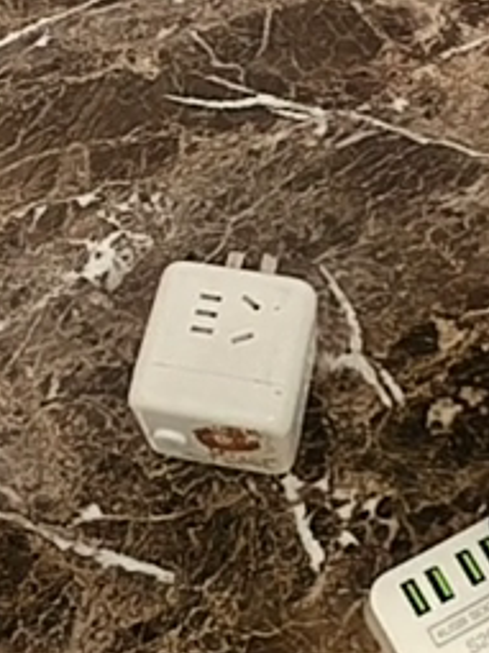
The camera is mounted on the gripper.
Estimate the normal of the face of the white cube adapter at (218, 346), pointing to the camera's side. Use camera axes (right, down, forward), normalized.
(-0.08, -0.45, -0.89)
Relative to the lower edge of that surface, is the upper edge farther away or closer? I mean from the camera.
farther away
